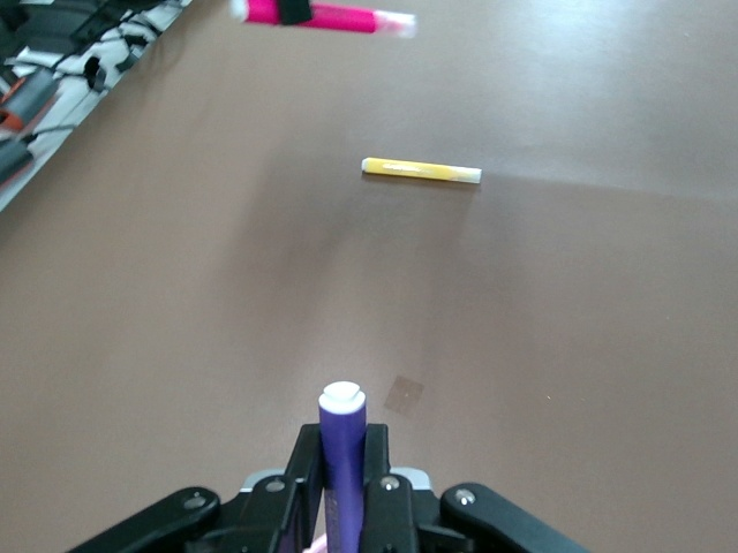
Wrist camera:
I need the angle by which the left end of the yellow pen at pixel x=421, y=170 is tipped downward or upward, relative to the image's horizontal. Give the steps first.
Ends: left x=362, y=164; right x=481, y=176
Result: upward by 6°
